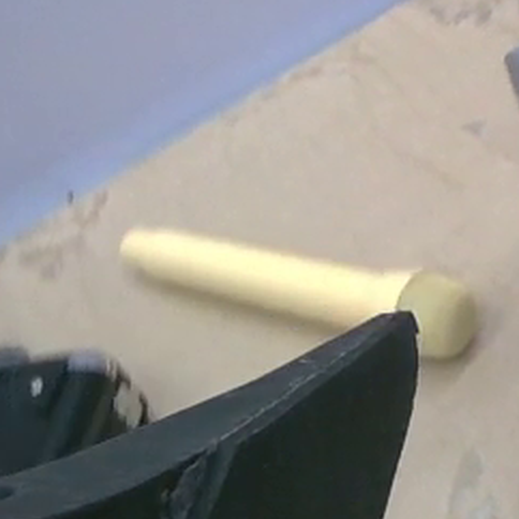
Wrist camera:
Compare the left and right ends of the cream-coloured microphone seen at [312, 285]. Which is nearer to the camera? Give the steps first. Ends: right [480, 314]; left [119, 252]
Axis, left to right (right, down, forward): x=0.72, y=0.14, z=-0.68
Result: The right end.
